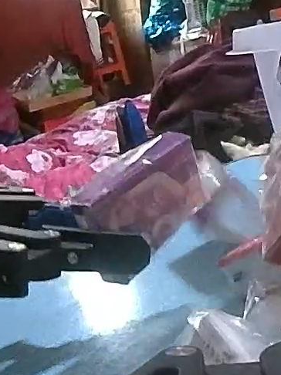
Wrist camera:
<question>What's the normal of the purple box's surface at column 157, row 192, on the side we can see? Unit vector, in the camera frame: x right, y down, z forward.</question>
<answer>[0.40, -0.04, -0.91]</answer>
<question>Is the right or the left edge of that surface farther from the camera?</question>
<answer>Right.</answer>
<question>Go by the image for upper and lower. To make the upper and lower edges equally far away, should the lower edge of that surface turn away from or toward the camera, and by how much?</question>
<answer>Turn it 2° away from the camera.</answer>
